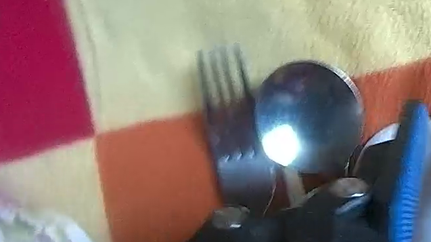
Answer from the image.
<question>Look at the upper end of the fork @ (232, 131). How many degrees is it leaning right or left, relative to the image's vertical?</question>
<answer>11° left</answer>
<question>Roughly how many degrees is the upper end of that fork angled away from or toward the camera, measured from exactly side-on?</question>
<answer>3° away from the camera</answer>
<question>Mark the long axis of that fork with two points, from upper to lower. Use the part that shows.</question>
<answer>(219, 46) and (253, 216)</answer>
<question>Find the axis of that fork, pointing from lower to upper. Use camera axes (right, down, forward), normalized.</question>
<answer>x=-0.16, y=-0.98, z=0.08</answer>
